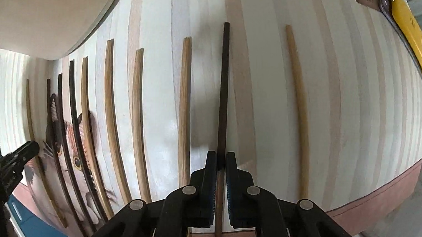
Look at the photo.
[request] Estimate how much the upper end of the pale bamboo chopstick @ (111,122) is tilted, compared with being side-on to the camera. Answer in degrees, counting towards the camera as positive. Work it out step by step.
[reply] Ends: upper (110,39); lower (128,204)
Axis, lower to upper (right, down, forward): [-0.07, -0.99, -0.10]
Result: 5
